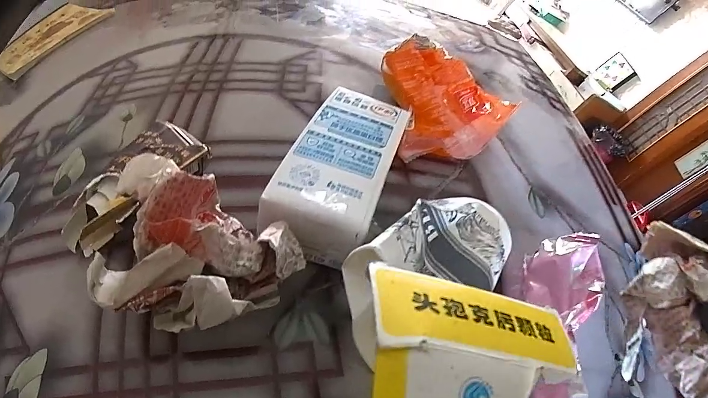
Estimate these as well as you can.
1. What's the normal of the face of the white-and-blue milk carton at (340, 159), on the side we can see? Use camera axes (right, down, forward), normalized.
[0.25, -0.66, -0.71]
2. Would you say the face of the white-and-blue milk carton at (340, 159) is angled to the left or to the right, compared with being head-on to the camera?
Right.
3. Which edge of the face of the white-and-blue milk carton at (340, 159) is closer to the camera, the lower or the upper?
Lower.
